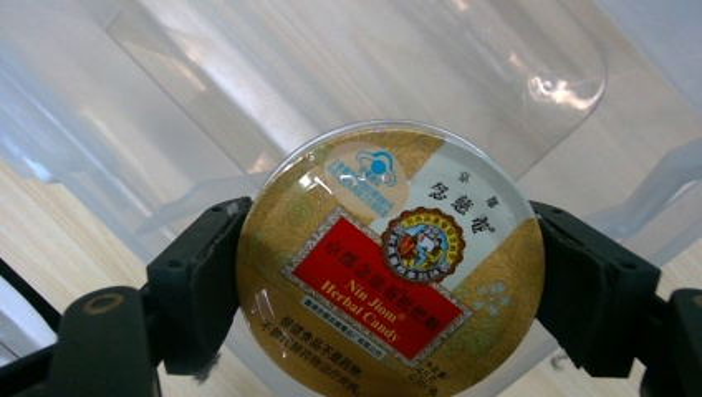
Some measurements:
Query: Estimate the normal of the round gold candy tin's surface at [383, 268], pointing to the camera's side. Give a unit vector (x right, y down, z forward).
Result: [-0.03, 0.23, -0.97]
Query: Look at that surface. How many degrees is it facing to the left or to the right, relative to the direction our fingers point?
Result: Left by 2°.
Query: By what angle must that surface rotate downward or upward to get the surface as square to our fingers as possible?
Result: Turn it down by 5°.
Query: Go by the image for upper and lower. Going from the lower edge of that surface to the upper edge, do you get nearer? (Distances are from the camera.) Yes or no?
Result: Yes.
